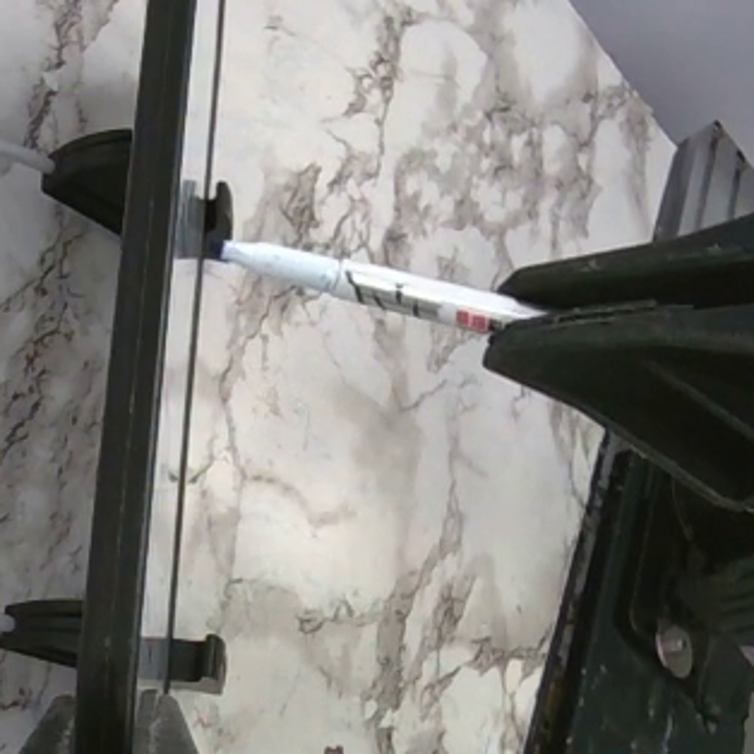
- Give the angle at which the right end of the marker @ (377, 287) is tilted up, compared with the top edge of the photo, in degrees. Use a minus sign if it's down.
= -13
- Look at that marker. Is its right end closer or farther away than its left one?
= farther away
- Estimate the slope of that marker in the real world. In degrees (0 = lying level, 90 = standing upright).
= 29 degrees
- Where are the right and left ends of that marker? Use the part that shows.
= (540, 324) and (220, 251)
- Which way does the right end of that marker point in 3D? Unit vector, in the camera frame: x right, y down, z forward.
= x=0.96, y=0.23, z=0.19
